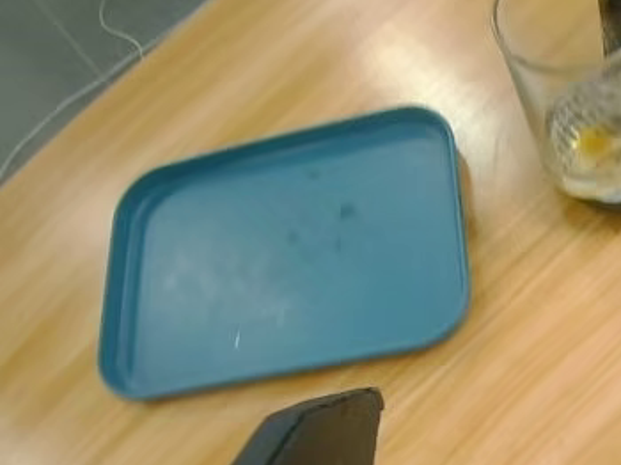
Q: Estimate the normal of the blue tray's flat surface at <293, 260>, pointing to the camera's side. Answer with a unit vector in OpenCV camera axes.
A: x=-0.52, y=-0.51, z=-0.69
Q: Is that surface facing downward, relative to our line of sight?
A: no
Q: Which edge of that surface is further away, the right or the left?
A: the left edge
